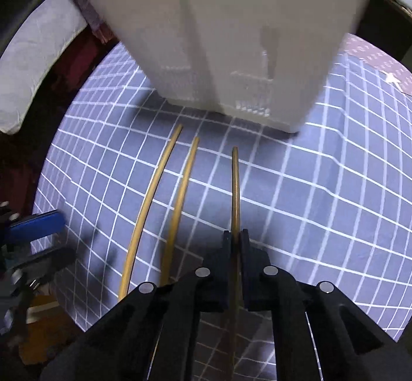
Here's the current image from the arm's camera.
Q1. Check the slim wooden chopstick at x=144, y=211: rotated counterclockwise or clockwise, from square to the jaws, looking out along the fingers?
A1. Clockwise

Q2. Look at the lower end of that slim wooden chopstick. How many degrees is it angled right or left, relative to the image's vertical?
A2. 18° left

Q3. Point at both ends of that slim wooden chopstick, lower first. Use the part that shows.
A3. x=122, y=301 and x=180, y=124

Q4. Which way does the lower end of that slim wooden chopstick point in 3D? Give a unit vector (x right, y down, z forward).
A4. x=-0.36, y=0.93, z=-0.08

